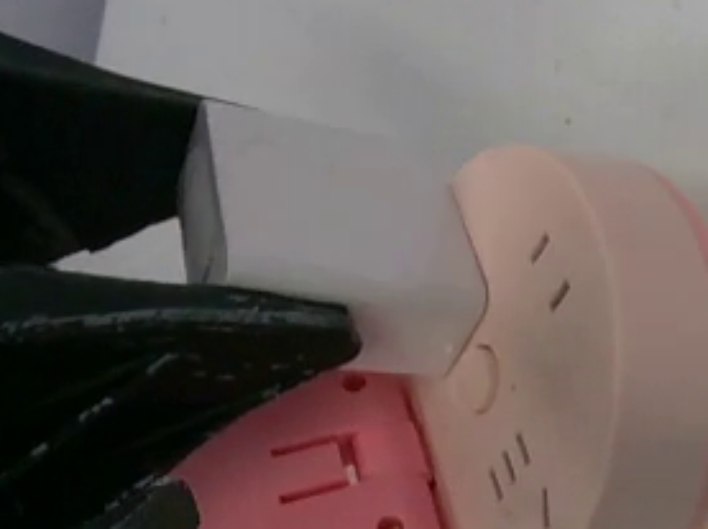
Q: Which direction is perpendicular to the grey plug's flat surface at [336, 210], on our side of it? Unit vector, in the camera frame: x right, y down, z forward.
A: x=0.32, y=-0.70, z=-0.64
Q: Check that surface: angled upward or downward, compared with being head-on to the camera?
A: up
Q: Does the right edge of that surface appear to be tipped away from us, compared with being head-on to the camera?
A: yes
